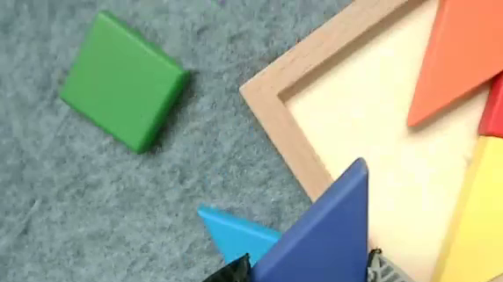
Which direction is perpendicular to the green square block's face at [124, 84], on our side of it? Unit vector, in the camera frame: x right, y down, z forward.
[-0.15, 0.10, -0.98]
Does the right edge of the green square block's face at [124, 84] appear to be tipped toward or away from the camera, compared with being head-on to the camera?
Toward.
